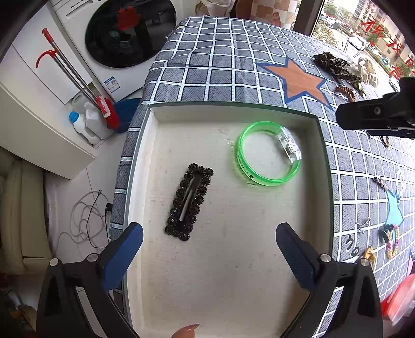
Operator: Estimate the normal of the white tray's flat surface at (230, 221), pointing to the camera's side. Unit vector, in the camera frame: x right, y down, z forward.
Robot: (-0.06, -0.31, -0.95)
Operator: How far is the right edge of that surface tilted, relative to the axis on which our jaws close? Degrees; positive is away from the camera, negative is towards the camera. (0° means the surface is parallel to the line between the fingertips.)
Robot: -4
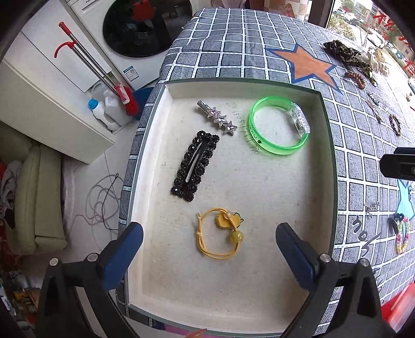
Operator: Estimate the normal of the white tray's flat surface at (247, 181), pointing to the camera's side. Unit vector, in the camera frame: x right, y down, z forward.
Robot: (-0.16, -0.26, -0.95)
